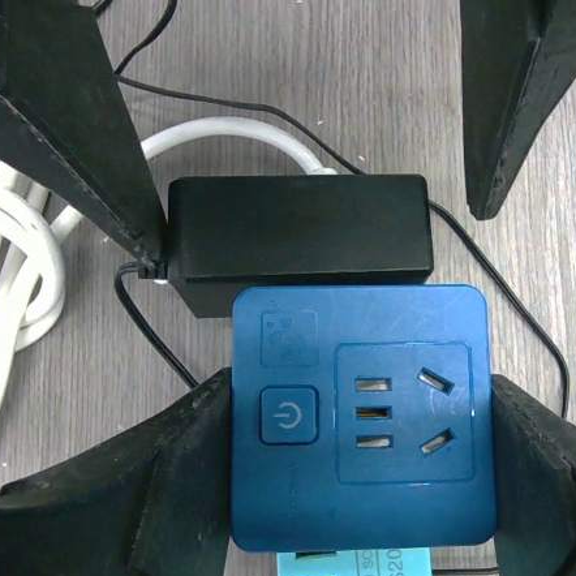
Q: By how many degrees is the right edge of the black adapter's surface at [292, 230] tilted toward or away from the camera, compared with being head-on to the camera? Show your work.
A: Normal (right, down, forward): (-0.04, -0.30, -0.95)
Result: toward the camera by 2 degrees
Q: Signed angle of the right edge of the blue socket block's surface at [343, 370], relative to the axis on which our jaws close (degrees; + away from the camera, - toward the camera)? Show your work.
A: Normal (right, down, forward): (-0.10, -0.21, -0.97)
Line between the fingertips: (0.99, 0.00, -0.14)
Result: 3
